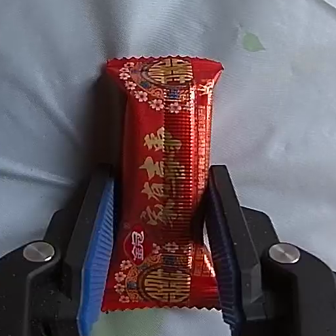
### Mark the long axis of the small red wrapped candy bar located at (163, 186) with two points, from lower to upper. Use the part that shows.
(160, 315) and (166, 55)

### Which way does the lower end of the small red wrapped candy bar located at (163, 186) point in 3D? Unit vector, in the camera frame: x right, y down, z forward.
[-0.02, 1.00, 0.04]

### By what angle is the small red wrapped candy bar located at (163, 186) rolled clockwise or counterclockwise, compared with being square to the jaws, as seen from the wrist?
1 degree CW.

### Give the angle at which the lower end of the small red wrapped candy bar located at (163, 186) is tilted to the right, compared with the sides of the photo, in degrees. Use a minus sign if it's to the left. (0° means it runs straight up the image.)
-1

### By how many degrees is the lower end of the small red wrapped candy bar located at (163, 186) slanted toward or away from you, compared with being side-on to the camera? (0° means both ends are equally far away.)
5 degrees away.

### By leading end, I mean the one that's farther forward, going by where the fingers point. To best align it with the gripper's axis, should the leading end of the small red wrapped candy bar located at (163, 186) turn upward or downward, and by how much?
Turn it 63 degrees down.

